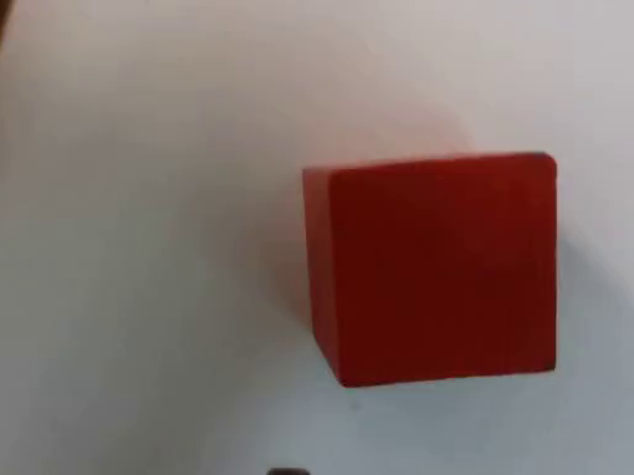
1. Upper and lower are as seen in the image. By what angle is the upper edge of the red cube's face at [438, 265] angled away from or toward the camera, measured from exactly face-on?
7° toward the camera.
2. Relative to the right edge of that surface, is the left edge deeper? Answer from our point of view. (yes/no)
No.
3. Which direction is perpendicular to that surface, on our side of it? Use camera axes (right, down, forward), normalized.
[0.10, 0.09, -0.99]
